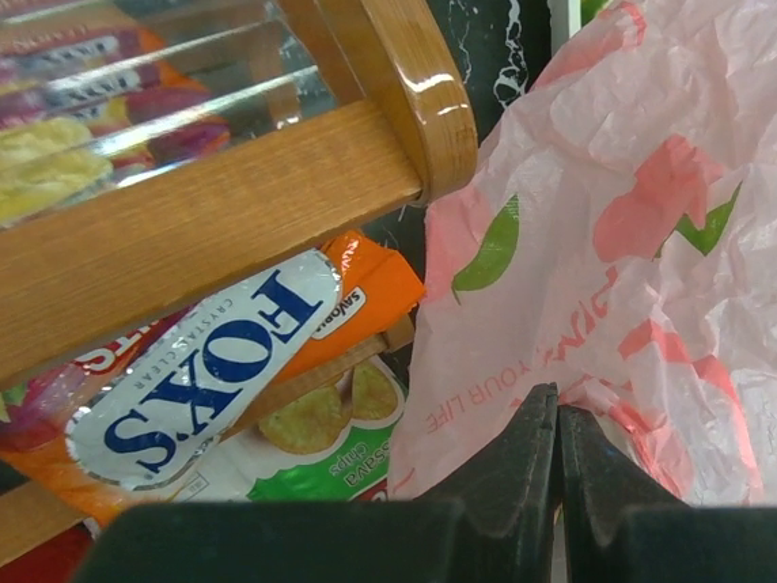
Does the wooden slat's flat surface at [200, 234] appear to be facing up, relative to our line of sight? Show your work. Normal (right, down, forward): (0.14, -0.13, -0.98)
Result: Yes
